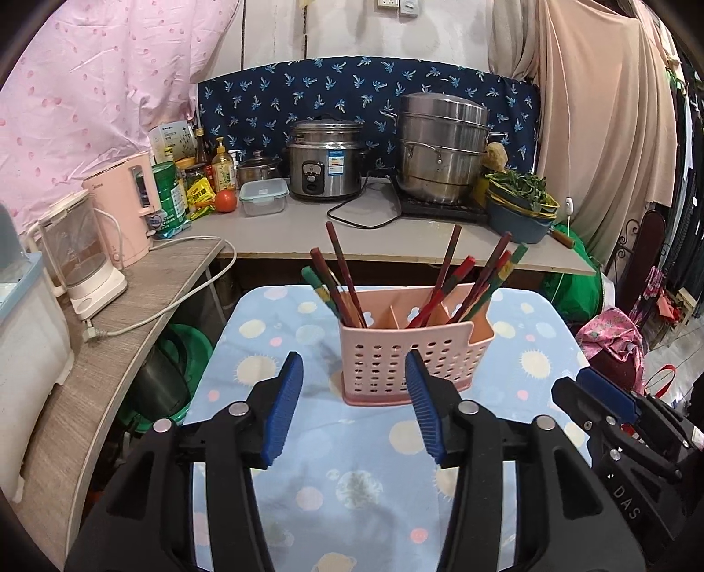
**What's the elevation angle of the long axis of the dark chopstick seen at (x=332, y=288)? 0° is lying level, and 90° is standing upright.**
71°

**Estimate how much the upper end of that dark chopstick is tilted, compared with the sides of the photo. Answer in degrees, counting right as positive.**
-26

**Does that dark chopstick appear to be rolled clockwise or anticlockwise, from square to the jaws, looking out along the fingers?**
anticlockwise

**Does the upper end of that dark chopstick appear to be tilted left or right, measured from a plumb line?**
left

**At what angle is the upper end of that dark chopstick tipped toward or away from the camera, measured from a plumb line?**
3° toward

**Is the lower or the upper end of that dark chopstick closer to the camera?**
upper

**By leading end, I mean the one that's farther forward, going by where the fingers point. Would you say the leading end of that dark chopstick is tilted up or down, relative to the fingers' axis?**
down

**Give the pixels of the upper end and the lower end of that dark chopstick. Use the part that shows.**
(x=312, y=248) and (x=352, y=328)

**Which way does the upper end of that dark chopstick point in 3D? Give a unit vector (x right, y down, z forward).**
(-0.31, -0.73, -0.61)

